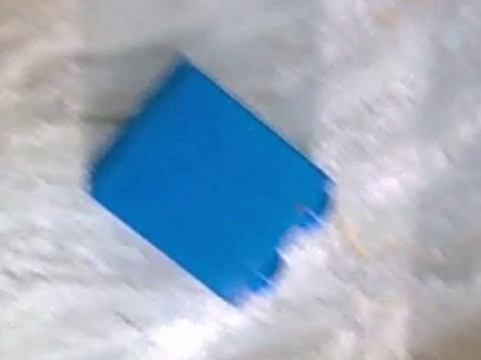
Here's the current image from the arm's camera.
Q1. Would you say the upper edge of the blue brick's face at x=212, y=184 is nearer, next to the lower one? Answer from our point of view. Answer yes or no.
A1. Yes.

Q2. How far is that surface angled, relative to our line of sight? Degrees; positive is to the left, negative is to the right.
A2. -8

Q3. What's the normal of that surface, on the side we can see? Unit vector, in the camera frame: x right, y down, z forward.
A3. [0.17, 0.28, -0.94]

